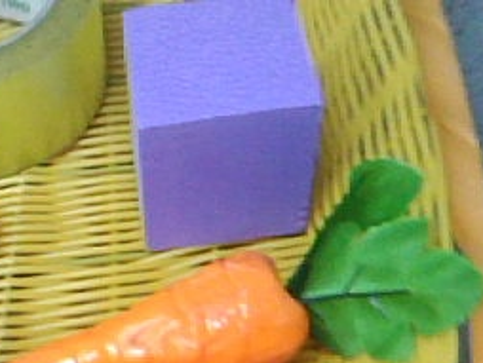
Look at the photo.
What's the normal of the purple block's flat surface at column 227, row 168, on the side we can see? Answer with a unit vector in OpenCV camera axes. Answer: x=0.15, y=0.70, z=-0.70
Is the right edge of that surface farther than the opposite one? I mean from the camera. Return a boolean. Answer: True
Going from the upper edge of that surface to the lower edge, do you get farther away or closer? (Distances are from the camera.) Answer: Farther away.
